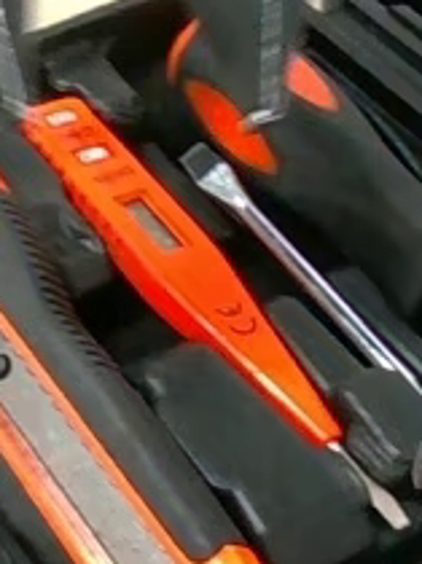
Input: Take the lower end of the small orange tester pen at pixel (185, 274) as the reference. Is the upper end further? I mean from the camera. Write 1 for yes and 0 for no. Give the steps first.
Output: Ends: upper (38, 104); lower (331, 444)
Axis, lower to upper (right, down, forward): (-0.57, -0.65, 0.51)
Result: 1
